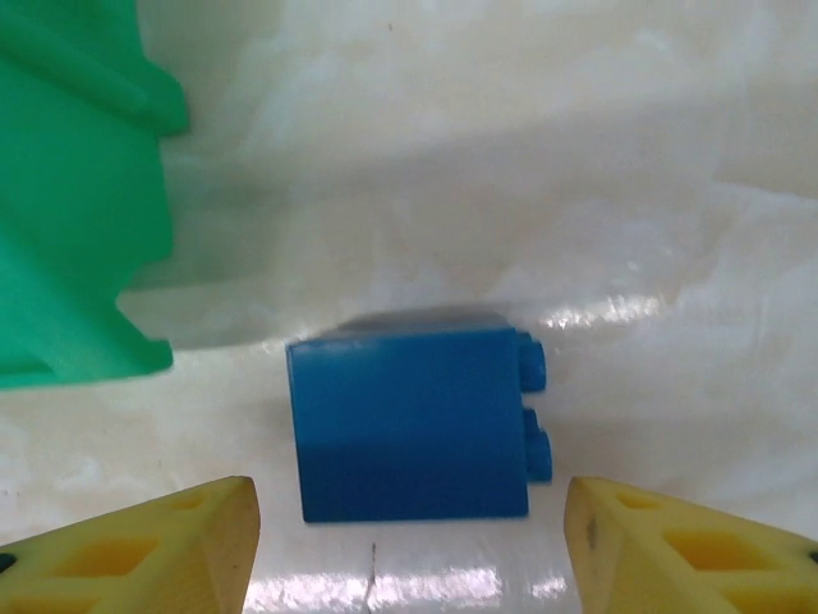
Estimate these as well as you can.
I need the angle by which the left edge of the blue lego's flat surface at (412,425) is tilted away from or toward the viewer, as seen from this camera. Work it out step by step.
Normal (right, down, forward): (-0.11, 0.06, -0.99)
Result: Away from the viewer by 6 degrees.
